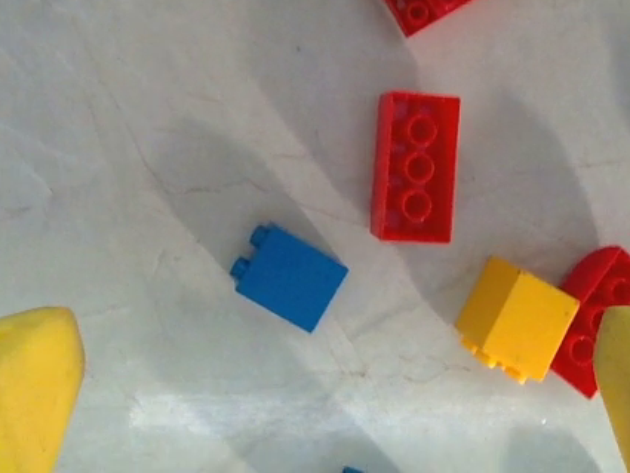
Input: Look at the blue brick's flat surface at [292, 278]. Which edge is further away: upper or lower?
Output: the lower edge
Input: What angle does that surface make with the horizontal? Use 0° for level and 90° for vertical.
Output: 1 deg
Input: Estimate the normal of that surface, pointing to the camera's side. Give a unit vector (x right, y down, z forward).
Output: x=0.13, y=0.18, z=-0.98
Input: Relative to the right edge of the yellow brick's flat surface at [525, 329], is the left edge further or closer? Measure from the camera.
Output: closer
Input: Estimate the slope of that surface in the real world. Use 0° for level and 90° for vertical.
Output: 2 deg
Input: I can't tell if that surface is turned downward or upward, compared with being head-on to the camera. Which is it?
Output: downward
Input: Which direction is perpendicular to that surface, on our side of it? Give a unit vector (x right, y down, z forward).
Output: x=0.11, y=0.15, z=-0.98
